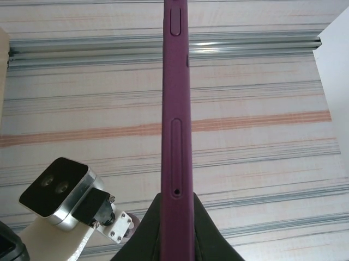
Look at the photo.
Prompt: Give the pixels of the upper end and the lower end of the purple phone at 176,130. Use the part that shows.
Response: 174,0 and 178,260

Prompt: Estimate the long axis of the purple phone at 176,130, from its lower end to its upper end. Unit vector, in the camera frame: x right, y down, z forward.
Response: (-0.01, -0.96, 0.29)

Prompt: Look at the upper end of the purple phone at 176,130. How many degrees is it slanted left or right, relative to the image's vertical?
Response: 1 degree left

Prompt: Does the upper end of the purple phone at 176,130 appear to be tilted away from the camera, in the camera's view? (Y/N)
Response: Y

